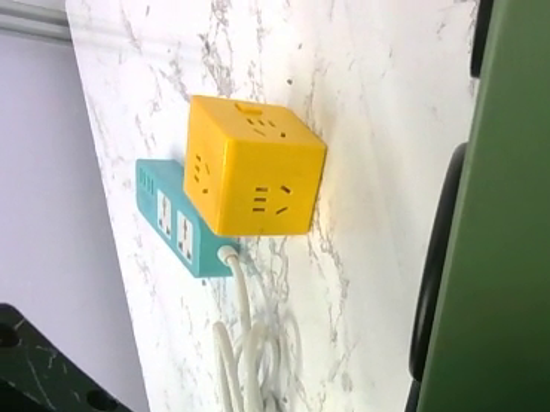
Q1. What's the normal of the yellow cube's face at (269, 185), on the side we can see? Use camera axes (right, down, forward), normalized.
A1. [0.39, 0.45, -0.81]

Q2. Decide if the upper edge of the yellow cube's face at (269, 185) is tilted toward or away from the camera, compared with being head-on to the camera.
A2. toward

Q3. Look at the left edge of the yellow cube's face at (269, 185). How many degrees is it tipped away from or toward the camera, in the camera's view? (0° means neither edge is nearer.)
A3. 25° toward

